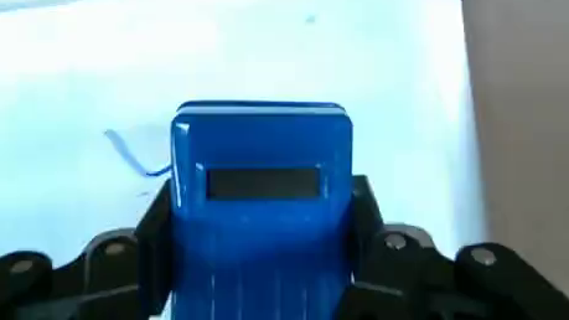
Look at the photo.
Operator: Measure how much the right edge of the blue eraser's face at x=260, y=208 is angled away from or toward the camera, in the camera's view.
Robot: 0°.
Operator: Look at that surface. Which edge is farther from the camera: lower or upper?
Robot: Lower.
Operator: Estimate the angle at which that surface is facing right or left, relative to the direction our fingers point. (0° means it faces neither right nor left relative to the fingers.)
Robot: 4° right.
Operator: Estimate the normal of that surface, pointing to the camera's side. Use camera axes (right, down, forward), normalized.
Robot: [0.04, 0.21, -0.98]
